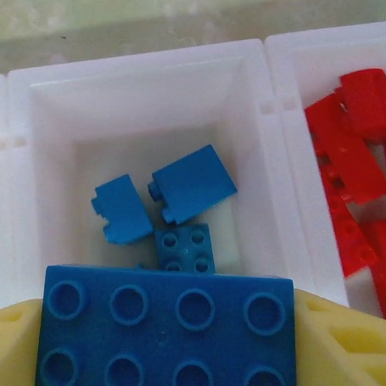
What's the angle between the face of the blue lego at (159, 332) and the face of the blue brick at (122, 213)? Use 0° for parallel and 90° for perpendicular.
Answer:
4 degrees
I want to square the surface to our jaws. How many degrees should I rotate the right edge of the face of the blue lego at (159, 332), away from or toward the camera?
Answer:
turn it 3 degrees away from the camera
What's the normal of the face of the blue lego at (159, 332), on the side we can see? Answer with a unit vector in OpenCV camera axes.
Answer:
[0.04, -0.22, -0.98]
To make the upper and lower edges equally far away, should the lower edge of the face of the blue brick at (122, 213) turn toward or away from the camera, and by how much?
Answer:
turn it 5 degrees away from the camera
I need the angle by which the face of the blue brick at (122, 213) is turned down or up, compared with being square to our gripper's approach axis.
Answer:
35 degrees up
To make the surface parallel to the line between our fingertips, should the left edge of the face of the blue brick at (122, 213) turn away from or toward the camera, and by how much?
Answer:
turn it 2 degrees toward the camera
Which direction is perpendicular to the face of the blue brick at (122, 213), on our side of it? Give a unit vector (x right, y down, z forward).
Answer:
[0.06, -0.14, -0.99]
